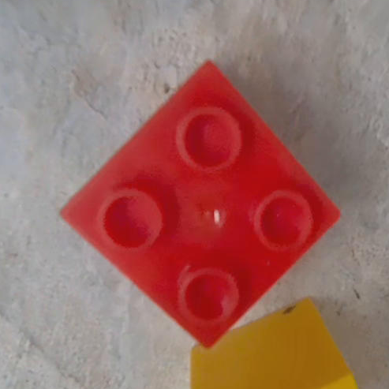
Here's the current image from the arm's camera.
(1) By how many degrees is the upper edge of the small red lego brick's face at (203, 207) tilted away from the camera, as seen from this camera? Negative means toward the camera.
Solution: -15
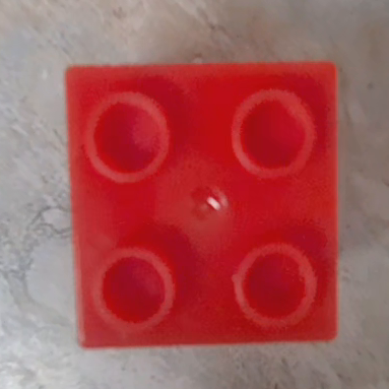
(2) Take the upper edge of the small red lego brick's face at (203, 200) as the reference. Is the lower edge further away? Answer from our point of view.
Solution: Yes.
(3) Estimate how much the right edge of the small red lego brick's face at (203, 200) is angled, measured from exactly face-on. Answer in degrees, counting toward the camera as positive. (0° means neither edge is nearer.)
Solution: 4
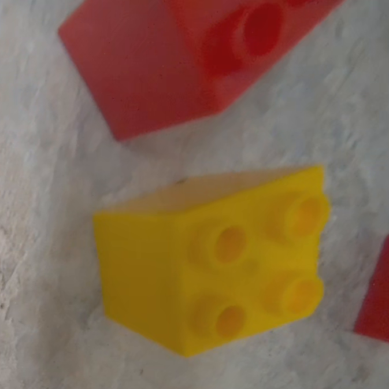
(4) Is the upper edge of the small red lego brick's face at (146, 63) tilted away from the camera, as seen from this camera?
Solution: No.
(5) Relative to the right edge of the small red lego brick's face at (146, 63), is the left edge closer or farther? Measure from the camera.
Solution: Farther.
